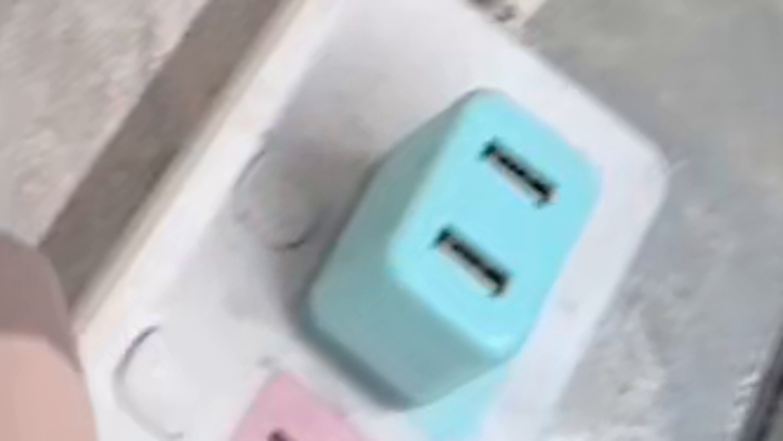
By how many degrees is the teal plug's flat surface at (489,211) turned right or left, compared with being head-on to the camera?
right by 30°
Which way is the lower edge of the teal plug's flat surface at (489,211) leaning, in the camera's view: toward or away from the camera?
toward the camera
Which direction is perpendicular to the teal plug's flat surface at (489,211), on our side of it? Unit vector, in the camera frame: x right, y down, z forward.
[0.45, -0.24, -0.86]
